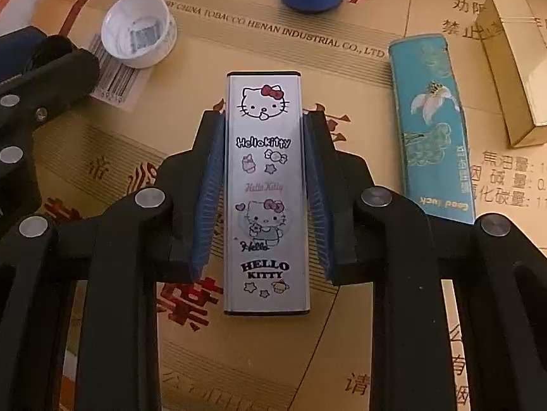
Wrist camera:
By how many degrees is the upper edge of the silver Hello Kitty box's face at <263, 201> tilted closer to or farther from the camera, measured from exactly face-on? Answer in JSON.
{"direction": "farther", "degrees": 7}
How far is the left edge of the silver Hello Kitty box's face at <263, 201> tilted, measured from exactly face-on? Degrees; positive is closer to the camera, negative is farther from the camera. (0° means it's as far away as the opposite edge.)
-3
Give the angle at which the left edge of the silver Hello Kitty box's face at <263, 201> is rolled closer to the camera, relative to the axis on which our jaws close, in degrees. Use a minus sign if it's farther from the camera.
-3
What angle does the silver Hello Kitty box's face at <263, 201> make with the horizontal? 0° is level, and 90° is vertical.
6°
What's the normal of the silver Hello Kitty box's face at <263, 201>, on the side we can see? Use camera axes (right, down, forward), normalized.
(-0.03, -0.11, -0.99)
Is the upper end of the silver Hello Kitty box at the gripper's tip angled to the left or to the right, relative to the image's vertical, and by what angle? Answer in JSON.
{"direction": "left", "degrees": 2}
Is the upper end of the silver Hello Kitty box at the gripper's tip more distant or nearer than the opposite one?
more distant
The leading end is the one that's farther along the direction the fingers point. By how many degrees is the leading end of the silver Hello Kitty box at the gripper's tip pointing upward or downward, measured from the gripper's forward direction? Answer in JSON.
{"direction": "up", "degrees": 42}
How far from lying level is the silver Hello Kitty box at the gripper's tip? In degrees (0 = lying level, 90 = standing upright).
5°
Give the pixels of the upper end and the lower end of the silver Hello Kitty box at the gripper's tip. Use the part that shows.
<261, 71> and <270, 316>
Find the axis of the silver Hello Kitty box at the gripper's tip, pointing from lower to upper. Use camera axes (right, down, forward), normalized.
(-0.04, -0.99, 0.11)
